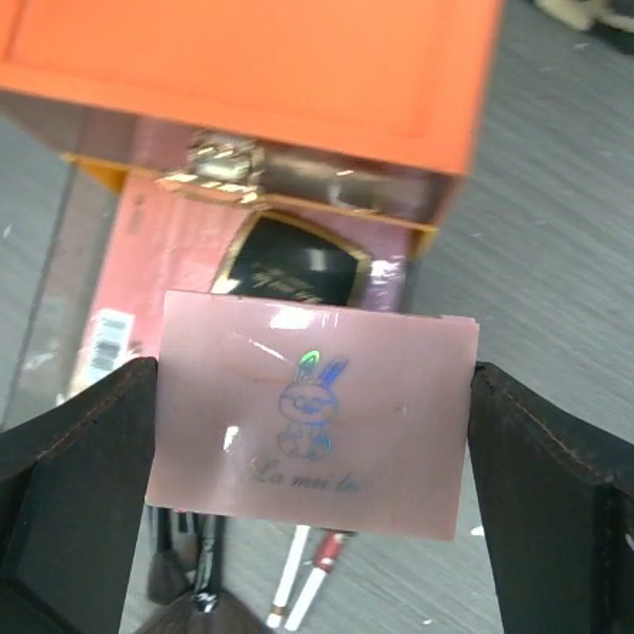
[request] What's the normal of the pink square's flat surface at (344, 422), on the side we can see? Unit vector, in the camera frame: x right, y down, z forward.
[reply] [0.12, 0.07, -0.99]
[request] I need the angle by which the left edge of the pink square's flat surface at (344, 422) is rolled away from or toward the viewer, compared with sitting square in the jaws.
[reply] 7° toward
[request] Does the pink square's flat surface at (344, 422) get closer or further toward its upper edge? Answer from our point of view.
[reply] closer
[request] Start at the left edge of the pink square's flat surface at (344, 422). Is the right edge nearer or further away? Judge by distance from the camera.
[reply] further away
